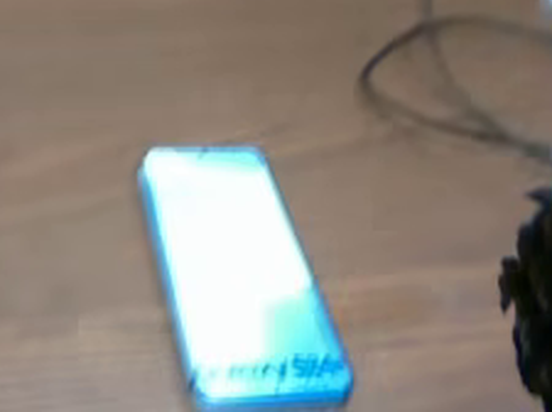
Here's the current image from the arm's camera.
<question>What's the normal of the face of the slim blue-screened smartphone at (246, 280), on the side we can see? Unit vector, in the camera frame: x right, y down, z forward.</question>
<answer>(0.22, -0.69, -0.69)</answer>
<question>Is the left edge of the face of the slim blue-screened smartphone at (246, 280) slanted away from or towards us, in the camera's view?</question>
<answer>towards us</answer>
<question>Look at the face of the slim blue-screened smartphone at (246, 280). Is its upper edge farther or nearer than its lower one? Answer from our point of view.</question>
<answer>farther</answer>
